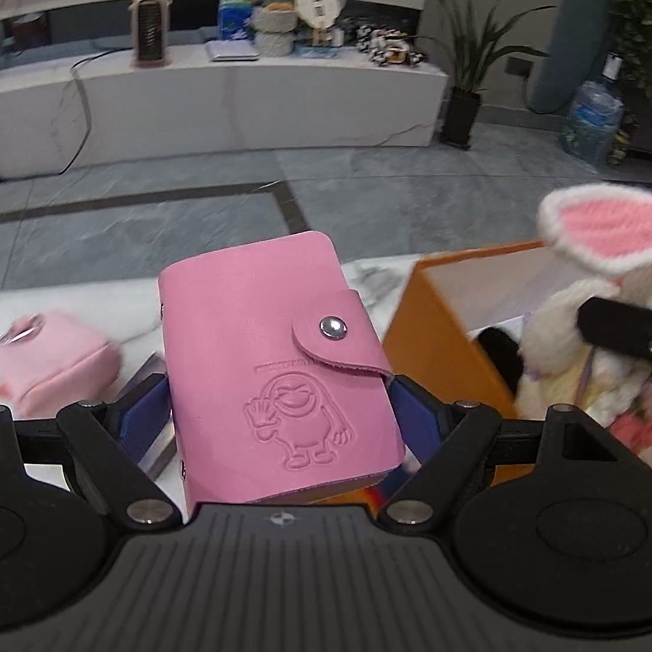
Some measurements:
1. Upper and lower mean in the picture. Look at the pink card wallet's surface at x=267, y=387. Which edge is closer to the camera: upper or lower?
Lower.
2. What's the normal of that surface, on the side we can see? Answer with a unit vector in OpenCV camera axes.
(0.01, -0.47, -0.88)
